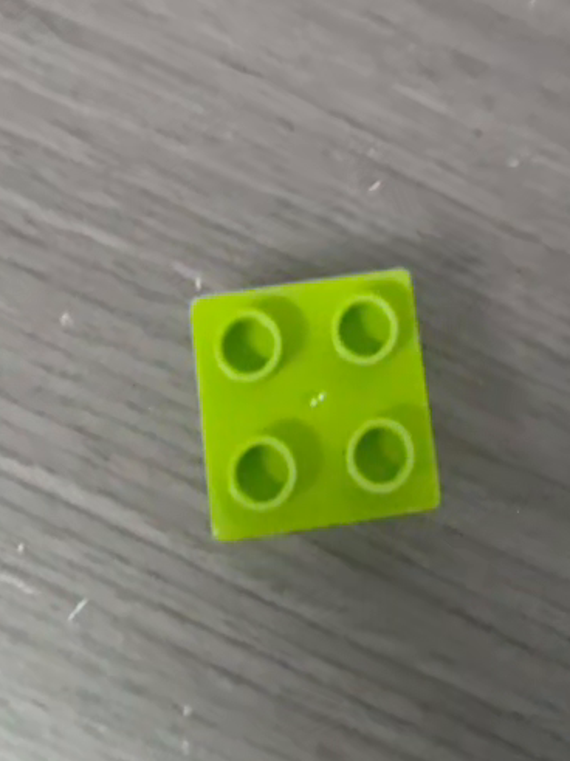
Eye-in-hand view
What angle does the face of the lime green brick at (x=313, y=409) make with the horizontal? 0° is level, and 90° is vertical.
4 degrees

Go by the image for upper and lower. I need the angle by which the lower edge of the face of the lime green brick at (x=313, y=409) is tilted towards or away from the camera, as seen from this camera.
Away from the camera by 1 degree

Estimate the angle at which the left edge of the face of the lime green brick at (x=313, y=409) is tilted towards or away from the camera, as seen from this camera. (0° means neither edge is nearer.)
Away from the camera by 1 degree

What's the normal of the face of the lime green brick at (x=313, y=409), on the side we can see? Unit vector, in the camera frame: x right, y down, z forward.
x=-0.05, y=-0.01, z=-1.00

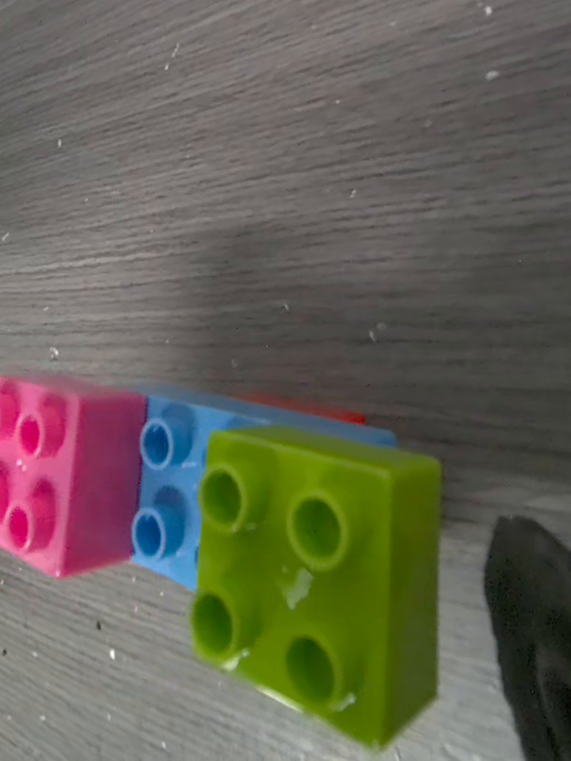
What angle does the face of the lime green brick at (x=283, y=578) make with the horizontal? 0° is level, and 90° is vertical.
7 degrees

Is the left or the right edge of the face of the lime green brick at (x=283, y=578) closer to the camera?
The right edge

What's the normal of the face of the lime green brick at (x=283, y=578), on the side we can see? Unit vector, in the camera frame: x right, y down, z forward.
x=-0.47, y=0.05, z=-0.88

